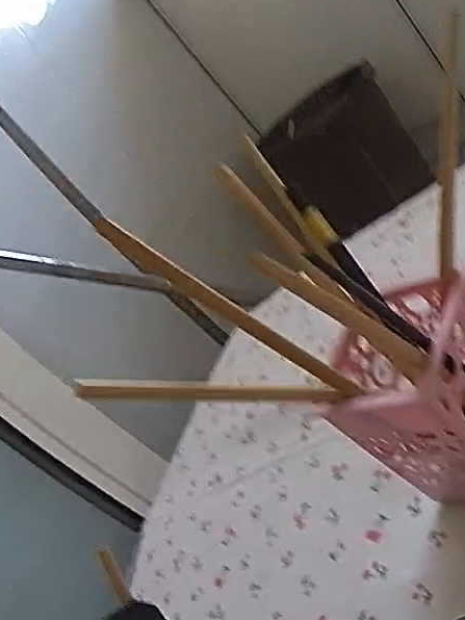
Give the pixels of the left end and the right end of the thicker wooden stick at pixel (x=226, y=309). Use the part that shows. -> (x=97, y=223) and (x=359, y=393)
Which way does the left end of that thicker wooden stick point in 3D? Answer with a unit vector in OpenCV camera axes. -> (-0.85, -0.53, -0.01)
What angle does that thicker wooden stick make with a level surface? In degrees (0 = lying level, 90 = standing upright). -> 69 deg.
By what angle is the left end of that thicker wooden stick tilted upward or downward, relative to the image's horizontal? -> Upward by 33 deg.
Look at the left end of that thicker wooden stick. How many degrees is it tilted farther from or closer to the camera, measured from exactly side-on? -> 0 deg.
